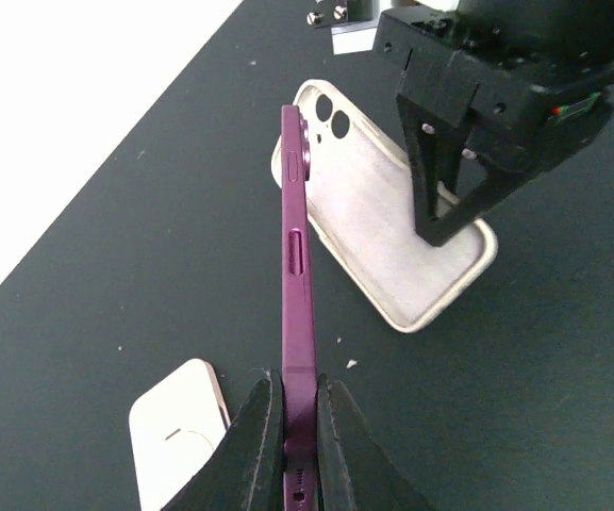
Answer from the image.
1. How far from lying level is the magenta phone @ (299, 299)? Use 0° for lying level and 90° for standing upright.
6°
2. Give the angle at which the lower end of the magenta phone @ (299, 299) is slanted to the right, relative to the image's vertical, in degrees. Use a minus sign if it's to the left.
1
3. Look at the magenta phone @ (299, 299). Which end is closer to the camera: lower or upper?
lower
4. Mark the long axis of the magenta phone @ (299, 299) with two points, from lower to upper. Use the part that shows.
(304, 510) and (294, 105)
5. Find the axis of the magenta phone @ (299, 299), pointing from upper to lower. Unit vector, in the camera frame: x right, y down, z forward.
x=0.03, y=0.78, z=-0.63
